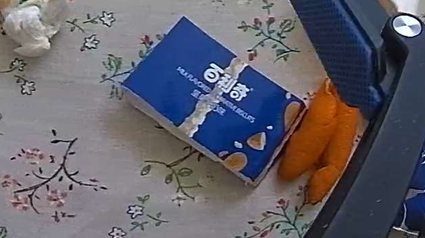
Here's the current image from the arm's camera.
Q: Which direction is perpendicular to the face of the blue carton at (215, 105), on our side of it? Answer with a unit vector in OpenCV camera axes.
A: [0.24, -0.04, -0.97]
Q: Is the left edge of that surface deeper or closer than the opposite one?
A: Closer.
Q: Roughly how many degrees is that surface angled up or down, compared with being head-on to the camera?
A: Up by 4 degrees.
